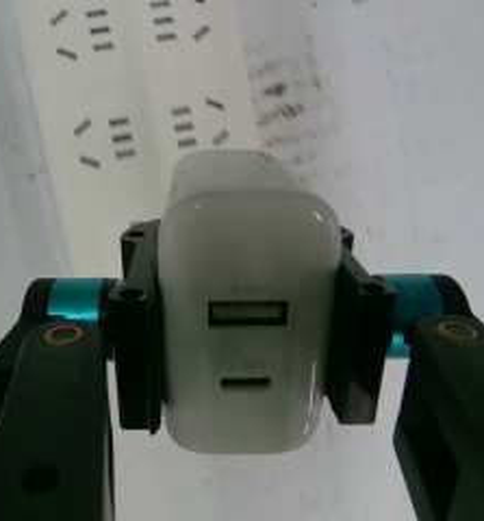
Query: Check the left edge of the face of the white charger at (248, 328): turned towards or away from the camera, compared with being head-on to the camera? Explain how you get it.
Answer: Normal (right, down, forward): x=0.14, y=0.28, z=-0.95
Result: Towards the camera
